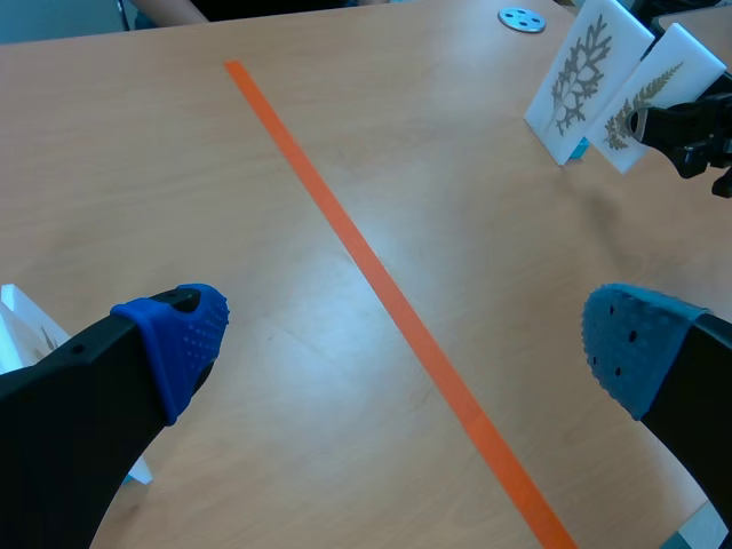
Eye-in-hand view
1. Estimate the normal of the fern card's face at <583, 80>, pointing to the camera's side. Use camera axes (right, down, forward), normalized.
(-0.93, 0.10, -0.35)
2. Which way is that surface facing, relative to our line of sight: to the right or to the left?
Left.
